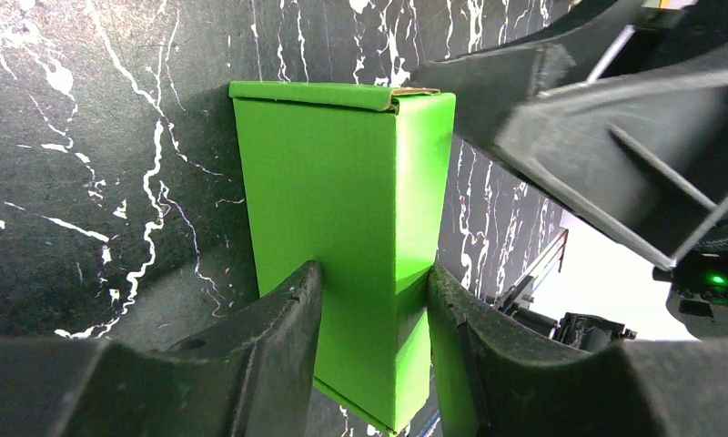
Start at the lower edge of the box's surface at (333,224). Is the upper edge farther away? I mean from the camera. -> no
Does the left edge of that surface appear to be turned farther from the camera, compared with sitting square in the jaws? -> yes
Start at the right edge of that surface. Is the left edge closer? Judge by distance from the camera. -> no
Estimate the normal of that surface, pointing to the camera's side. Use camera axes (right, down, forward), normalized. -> (-0.65, 0.29, -0.70)
